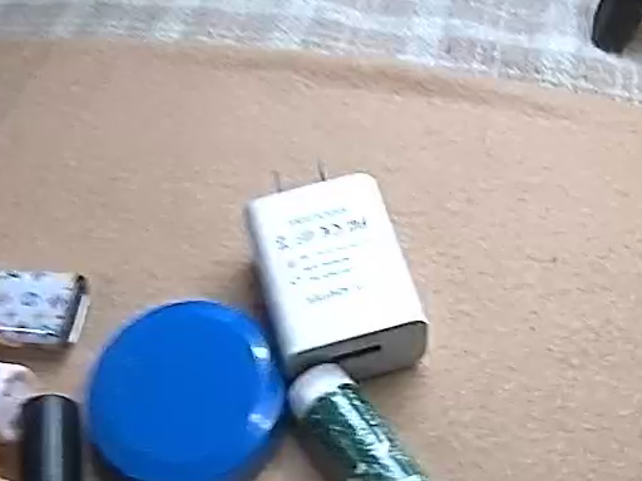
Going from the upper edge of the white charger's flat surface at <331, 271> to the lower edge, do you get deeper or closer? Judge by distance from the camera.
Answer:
closer
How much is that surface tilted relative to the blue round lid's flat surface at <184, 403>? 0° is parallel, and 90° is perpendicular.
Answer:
1 deg
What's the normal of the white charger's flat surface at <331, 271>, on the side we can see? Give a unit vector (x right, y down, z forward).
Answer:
[-0.09, -0.57, -0.81]
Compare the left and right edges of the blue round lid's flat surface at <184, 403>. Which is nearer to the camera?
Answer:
right
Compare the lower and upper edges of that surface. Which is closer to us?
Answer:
lower
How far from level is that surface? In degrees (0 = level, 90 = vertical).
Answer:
3 deg
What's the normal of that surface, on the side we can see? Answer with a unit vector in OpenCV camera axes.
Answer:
[-0.09, -0.56, -0.82]
